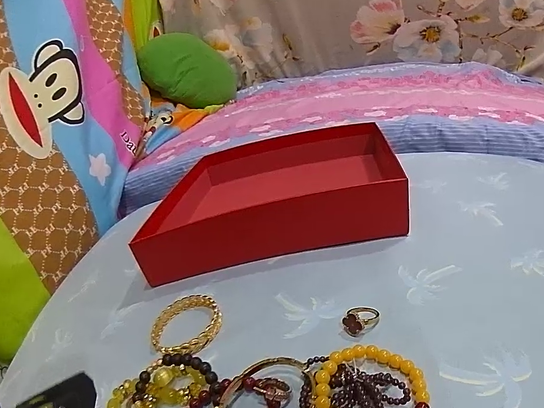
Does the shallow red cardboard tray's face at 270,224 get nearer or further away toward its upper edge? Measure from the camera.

nearer

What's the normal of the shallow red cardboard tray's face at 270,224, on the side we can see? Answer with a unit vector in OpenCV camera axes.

[-0.11, 0.41, -0.90]

